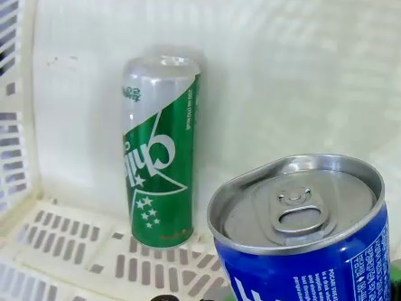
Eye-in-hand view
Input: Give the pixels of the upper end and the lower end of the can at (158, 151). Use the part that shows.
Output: (160, 55) and (164, 247)
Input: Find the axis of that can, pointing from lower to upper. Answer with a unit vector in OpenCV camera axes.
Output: [0.03, -0.92, -0.38]
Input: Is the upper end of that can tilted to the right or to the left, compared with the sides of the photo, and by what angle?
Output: Left by 1°.
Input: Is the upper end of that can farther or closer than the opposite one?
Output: Closer.
